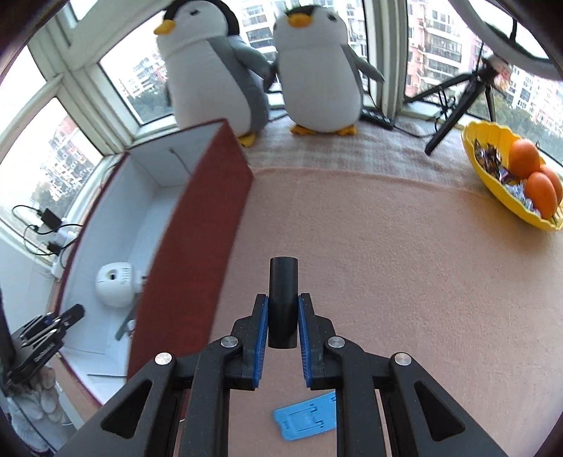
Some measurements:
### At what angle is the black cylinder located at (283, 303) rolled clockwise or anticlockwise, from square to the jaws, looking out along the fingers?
0 degrees.

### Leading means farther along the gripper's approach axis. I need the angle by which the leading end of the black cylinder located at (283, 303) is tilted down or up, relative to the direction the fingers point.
63 degrees up.

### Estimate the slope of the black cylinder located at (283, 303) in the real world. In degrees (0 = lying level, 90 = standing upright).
15 degrees.

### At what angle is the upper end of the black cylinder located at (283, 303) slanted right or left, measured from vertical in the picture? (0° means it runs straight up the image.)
0 degrees.

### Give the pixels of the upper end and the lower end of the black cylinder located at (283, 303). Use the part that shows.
(283, 257) and (283, 348)

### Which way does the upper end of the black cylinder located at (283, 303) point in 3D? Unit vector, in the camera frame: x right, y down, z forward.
(0.00, -0.96, 0.28)

